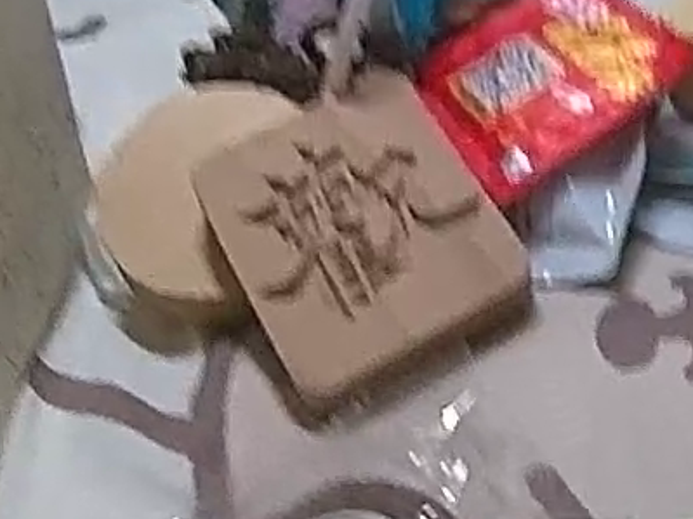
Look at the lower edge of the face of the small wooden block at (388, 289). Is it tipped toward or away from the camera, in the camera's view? Toward
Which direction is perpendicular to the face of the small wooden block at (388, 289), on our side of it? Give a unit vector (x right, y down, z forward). (-0.14, -0.51, -0.85)
